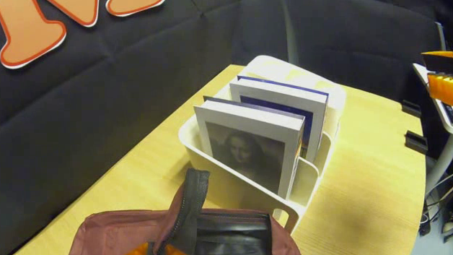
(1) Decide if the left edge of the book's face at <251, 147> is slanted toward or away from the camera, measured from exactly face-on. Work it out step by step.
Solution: Normal (right, down, forward): x=-0.51, y=0.57, z=-0.64
Result: away
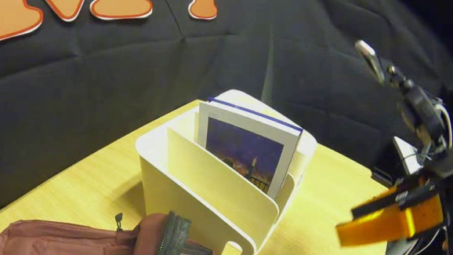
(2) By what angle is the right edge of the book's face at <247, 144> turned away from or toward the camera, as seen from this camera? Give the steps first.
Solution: Normal (right, down, forward): x=-0.48, y=0.34, z=-0.81
Result: toward by 28 deg
